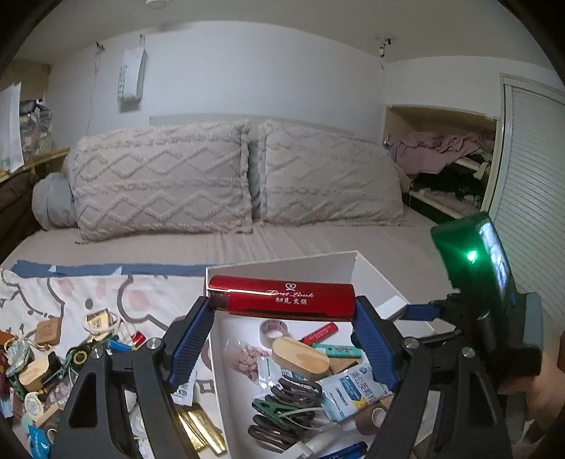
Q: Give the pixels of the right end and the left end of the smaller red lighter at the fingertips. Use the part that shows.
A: (355, 304) and (206, 291)
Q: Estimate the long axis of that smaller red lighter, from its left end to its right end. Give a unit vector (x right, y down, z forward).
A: (1.00, 0.08, -0.03)
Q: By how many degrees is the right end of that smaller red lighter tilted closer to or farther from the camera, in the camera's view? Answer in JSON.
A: {"direction": "closer", "degrees": 1}
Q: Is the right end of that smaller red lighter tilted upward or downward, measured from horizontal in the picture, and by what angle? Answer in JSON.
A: {"direction": "down", "degrees": 5}
